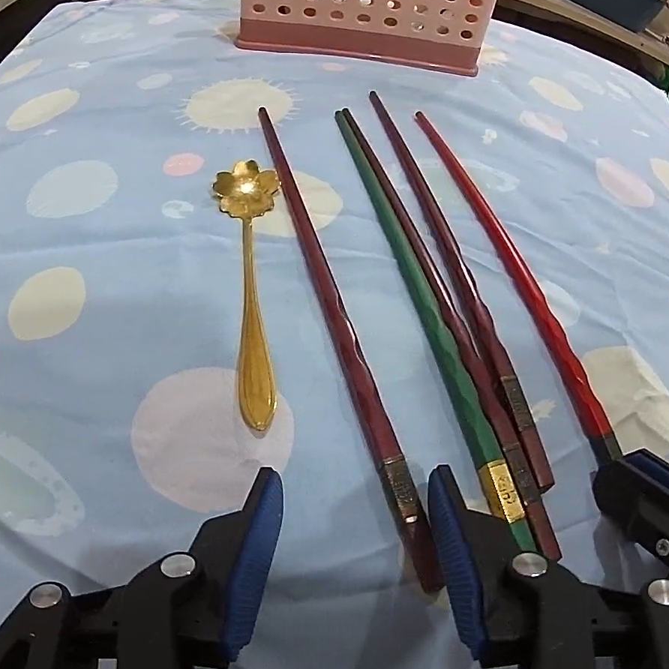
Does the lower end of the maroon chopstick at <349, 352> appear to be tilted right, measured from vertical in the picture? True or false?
true
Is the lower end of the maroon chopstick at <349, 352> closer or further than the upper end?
closer
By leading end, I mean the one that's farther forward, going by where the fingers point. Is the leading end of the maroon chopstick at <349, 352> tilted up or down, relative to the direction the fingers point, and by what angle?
up by 45°
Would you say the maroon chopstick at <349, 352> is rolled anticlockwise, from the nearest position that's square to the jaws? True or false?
true
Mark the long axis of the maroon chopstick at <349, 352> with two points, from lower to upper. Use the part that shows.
<437, 592> and <262, 112>
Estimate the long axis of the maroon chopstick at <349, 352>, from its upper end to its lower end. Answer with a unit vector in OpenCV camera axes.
x=0.29, y=0.81, z=-0.51
